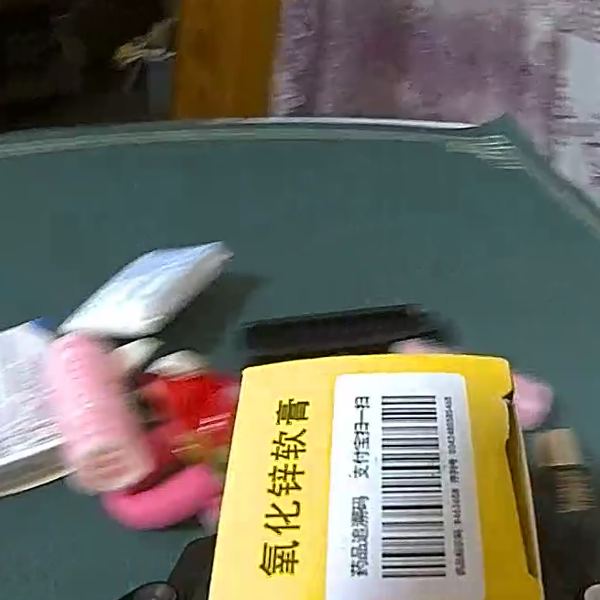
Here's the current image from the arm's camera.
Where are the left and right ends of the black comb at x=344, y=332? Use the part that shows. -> x=241, y=345 and x=448, y=320
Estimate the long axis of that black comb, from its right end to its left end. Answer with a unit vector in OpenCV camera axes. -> (-0.96, 0.10, -0.26)
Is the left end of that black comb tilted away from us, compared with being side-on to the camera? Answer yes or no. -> no
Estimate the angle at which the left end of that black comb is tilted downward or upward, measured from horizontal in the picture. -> 7° down
